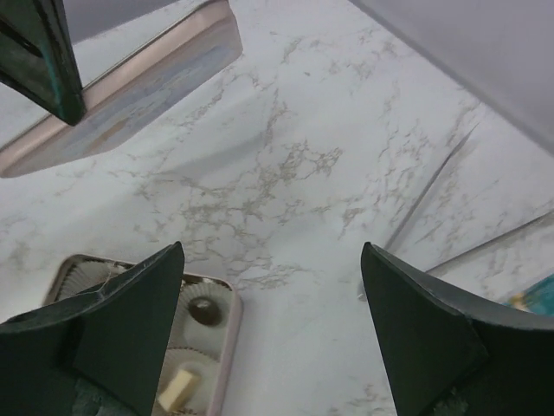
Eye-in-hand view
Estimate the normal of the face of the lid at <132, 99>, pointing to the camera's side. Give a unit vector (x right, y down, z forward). (0.54, 0.82, 0.19)
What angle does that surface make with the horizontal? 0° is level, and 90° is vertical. 56 degrees
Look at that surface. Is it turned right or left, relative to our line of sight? Right
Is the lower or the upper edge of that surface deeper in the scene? Lower
